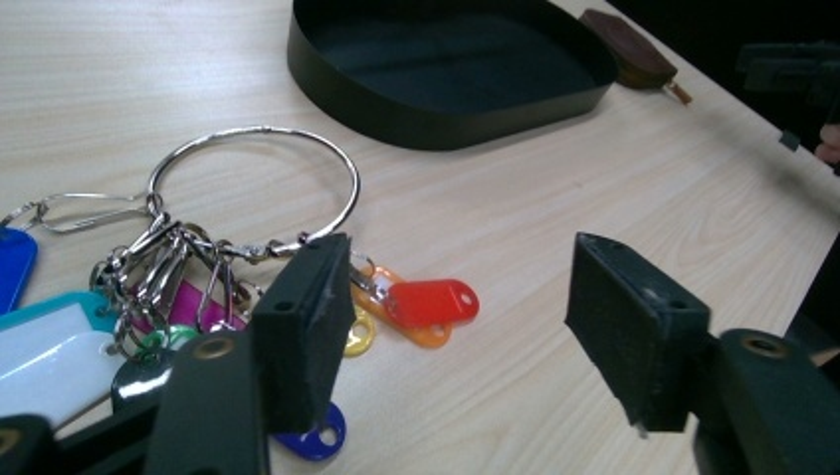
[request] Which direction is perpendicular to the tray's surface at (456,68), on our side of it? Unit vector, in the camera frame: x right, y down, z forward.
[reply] x=0.32, y=-0.58, z=-0.75
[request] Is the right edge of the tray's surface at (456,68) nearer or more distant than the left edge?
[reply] more distant
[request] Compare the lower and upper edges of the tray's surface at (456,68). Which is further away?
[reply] the upper edge
